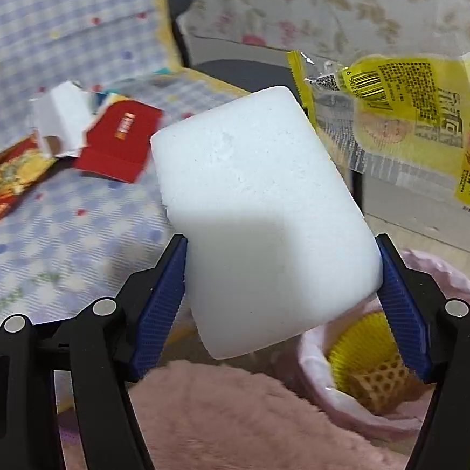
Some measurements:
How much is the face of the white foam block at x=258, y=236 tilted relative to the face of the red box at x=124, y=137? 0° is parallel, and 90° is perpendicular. 39°
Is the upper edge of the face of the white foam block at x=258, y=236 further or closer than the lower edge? further
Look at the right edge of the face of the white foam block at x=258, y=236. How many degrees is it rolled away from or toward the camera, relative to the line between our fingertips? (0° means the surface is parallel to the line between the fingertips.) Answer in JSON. {"direction": "toward", "degrees": 5}
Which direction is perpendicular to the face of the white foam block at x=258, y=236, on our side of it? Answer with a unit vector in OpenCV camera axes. (-0.19, -0.31, -0.93)
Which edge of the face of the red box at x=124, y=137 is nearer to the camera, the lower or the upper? lower
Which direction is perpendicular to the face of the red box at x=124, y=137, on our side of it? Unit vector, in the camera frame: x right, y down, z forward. (0.39, -0.58, -0.71)
